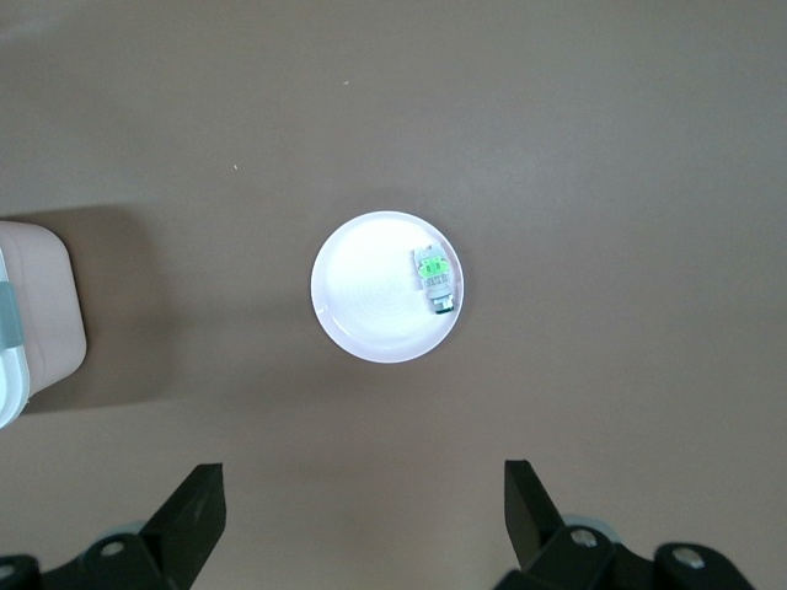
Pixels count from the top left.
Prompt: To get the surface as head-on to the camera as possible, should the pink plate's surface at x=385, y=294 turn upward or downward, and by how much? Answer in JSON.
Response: {"turn": "up", "degrees": 8}

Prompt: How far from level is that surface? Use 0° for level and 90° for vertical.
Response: 1°

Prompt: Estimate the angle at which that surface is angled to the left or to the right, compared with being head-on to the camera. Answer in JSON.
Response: {"direction": "left", "degrees": 2}

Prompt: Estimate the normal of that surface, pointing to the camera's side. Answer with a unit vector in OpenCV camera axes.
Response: [-0.02, 0.13, -0.99]

